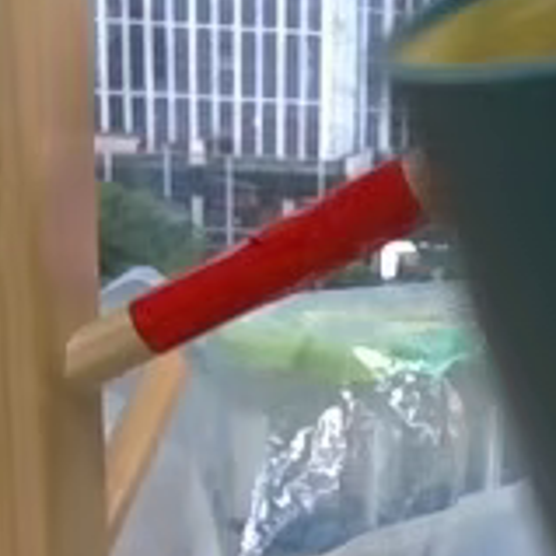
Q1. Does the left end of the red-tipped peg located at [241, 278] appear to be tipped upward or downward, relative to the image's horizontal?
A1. downward

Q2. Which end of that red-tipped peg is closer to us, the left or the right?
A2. the right end

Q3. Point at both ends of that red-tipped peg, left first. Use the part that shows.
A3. [64, 370] and [416, 188]

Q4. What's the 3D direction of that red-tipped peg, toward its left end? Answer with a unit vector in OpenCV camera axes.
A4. x=-0.81, y=0.41, z=0.42

